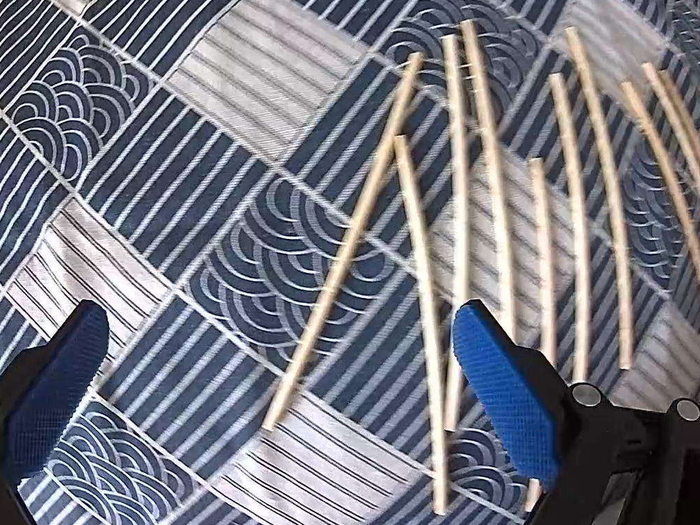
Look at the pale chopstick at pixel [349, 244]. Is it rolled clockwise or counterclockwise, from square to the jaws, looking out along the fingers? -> clockwise
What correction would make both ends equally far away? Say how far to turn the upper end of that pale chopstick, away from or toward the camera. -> turn it 3 degrees toward the camera
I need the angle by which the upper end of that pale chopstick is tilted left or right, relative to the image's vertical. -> 22 degrees right
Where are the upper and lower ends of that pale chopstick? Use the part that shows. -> [418, 52] and [267, 429]
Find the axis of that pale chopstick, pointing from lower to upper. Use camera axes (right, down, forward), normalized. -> x=0.37, y=-0.93, z=0.00
